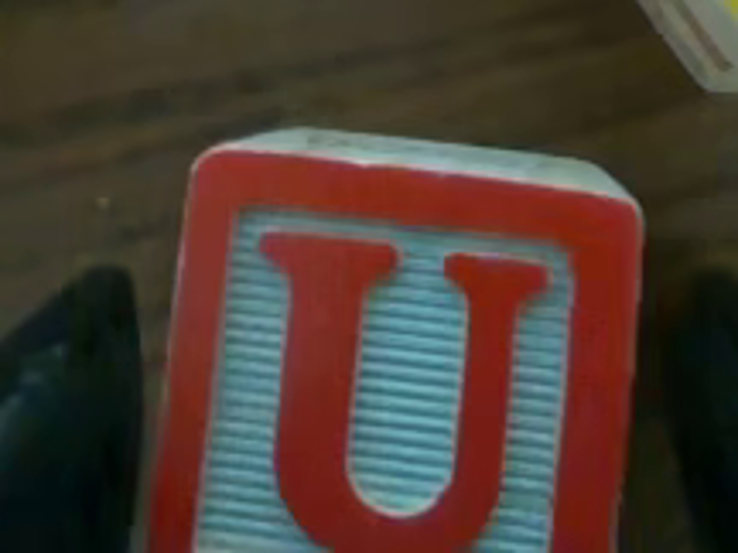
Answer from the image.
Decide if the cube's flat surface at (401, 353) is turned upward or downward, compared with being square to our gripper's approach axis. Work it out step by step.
Normal (right, down, forward): x=-0.07, y=0.14, z=-0.99
Fingers: x=0.02, y=-0.68, z=0.73
Result: Up.
